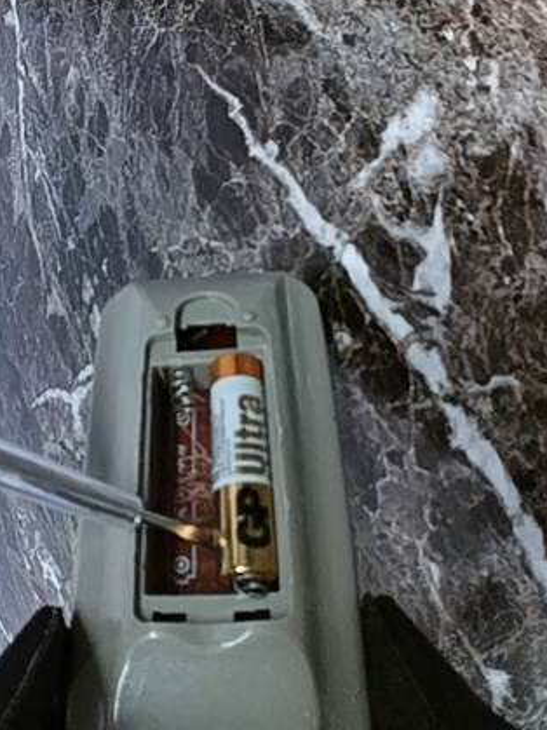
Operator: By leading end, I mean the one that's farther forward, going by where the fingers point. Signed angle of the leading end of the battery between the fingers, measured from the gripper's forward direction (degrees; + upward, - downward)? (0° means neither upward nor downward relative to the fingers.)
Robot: 28
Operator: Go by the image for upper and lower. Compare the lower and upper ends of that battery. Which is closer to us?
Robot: lower
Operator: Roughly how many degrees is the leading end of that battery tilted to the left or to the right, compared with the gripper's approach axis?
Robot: 2 degrees left
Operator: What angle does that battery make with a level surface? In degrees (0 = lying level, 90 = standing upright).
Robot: 29 degrees
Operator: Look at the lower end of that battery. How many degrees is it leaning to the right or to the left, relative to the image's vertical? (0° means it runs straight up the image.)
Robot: 4 degrees right
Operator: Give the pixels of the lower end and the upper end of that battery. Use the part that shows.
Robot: x=251, y=595 and x=234, y=354
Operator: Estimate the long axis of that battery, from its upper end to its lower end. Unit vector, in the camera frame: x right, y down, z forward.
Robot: x=0.10, y=0.83, z=-0.54
